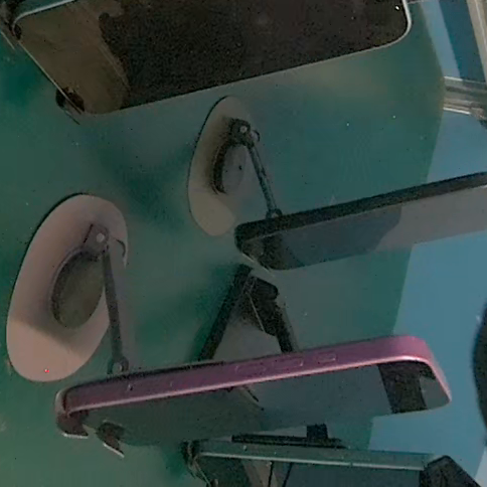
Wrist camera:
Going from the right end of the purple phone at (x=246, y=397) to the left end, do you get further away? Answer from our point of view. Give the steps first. Ends: left (x=56, y=420); right (x=443, y=372)
Axis, right to left (right, down, forward): x=-0.95, y=0.19, z=0.25
Result: Yes.
